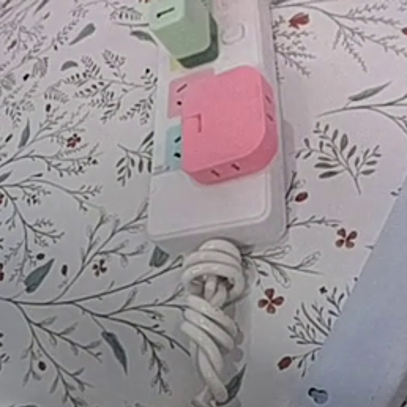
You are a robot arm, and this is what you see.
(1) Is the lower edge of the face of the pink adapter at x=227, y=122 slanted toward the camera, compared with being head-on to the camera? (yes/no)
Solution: Yes
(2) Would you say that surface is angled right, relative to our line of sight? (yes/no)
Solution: No
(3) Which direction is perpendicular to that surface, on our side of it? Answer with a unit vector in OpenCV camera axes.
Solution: x=-0.56, y=-0.38, z=-0.74
